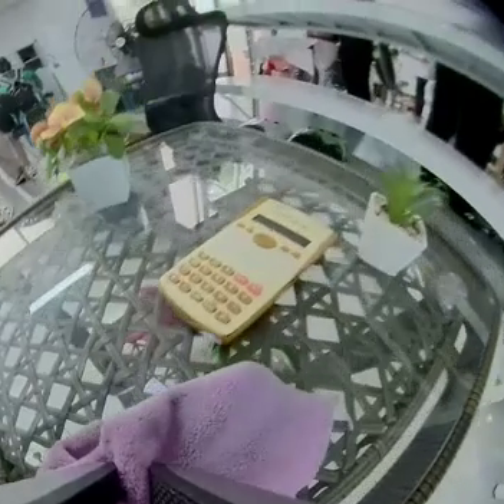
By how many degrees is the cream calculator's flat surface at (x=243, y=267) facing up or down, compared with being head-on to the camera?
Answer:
up by 43 degrees
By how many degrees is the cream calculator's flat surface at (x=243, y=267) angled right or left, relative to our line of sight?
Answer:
right by 8 degrees
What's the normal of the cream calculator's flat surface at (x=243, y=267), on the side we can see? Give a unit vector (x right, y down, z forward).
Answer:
[0.12, -0.72, -0.68]
